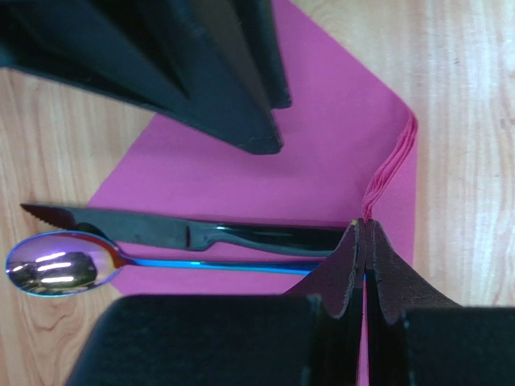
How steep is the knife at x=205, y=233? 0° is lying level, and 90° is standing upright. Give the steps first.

Ends: right x=343, y=246; left x=18, y=215
Axis, left to right (right, down, forward): (0.93, 0.08, -0.37)
Up: (-0.36, 0.12, -0.93)
Result: 1°.

